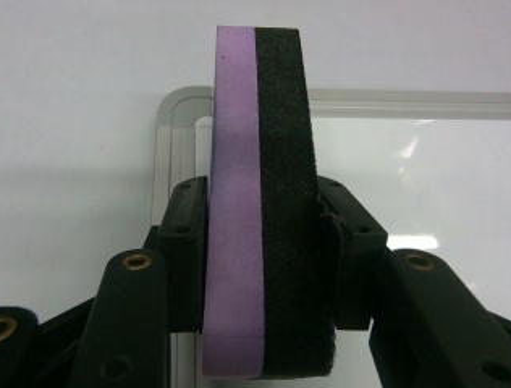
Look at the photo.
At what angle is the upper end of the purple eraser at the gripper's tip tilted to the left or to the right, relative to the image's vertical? 0 degrees
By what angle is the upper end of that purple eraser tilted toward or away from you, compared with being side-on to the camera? away from me by 22 degrees
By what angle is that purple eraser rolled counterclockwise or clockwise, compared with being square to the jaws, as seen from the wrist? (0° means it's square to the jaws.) clockwise by 1 degree
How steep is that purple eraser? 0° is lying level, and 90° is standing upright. 9 degrees
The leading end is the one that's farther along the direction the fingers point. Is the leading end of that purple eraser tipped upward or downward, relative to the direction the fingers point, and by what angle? upward by 53 degrees
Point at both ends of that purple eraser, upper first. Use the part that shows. (237, 28) and (234, 378)
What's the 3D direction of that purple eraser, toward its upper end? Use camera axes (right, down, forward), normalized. [-0.01, -0.95, 0.32]
